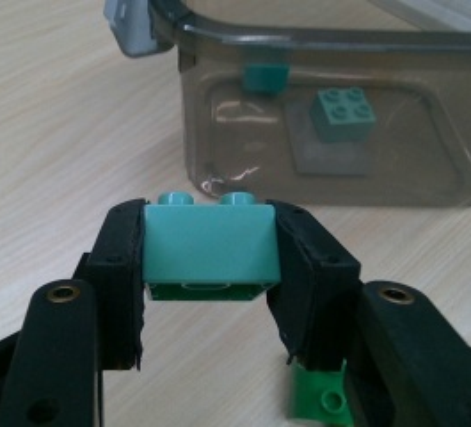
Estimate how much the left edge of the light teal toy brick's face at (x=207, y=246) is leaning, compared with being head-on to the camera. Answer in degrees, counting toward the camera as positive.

5

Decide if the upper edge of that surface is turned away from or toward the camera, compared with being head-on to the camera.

away

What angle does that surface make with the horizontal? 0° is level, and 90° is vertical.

12°

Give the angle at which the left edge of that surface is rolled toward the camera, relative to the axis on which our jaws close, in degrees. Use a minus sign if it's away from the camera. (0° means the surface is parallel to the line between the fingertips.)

0

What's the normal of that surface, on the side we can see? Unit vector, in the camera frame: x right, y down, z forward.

x=0.14, y=-0.34, z=-0.93

